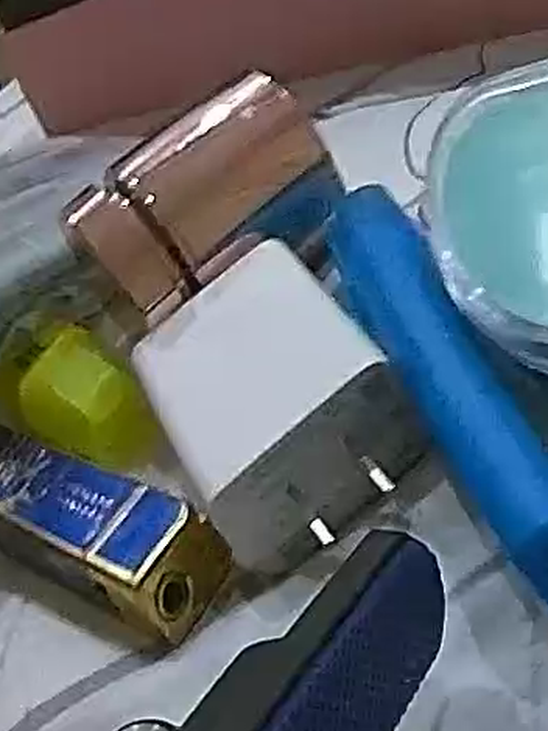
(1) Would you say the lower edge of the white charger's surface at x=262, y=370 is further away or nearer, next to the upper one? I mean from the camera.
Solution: nearer
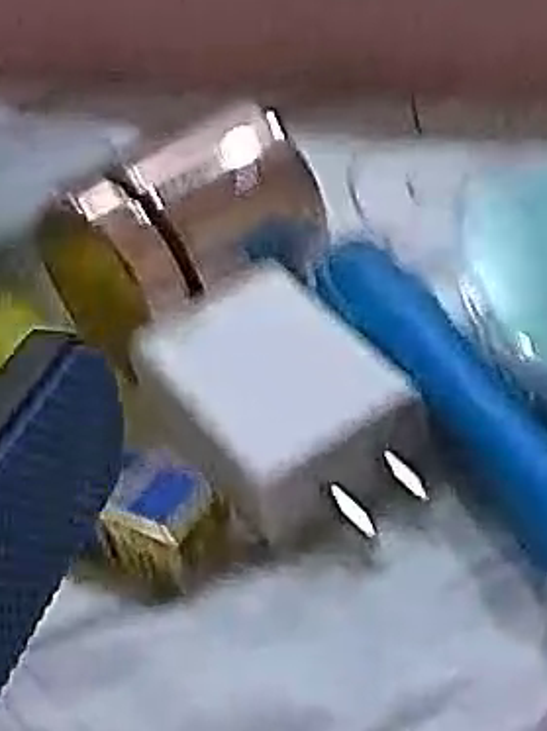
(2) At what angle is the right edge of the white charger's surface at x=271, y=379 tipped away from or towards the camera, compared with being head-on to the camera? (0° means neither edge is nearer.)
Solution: 12 degrees towards
